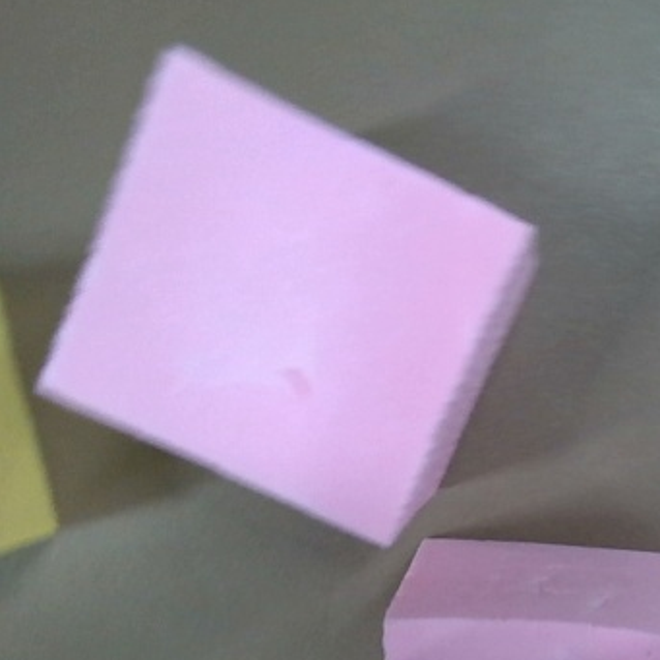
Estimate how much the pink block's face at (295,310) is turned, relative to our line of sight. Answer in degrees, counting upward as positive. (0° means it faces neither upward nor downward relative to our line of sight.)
3
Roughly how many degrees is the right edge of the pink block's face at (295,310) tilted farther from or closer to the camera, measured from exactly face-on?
17 degrees closer to the camera.
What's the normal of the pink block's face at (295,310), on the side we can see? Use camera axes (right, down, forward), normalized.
x=-0.25, y=-0.03, z=-0.97
